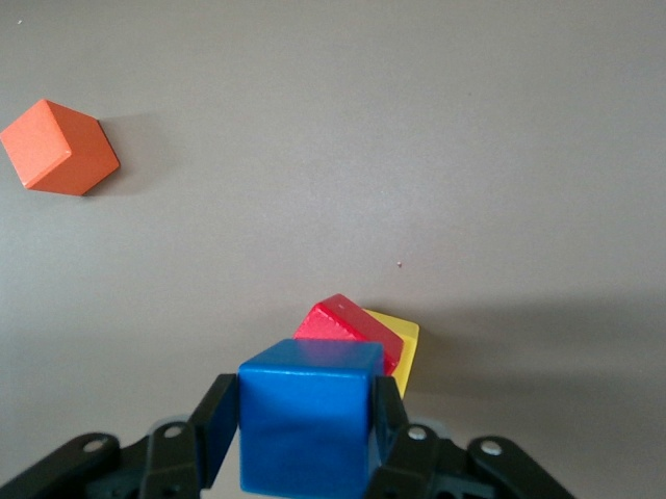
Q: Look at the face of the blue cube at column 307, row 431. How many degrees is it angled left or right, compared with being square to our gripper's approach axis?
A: left by 11 degrees
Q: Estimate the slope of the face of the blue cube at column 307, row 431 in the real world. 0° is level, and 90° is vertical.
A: 4 degrees
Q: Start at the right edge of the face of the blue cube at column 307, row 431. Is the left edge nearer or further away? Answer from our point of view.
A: further away
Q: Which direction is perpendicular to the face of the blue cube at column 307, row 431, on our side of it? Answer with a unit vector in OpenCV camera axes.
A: x=-0.18, y=-0.04, z=-0.98
